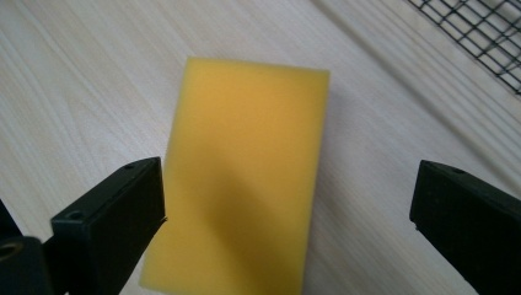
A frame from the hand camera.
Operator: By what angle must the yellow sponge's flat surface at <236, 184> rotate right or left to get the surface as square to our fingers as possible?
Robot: Turn it 8° right.
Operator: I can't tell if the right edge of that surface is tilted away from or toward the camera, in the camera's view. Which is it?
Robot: Toward.
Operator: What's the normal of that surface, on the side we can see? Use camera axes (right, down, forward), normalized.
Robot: [-0.12, -0.12, -0.98]
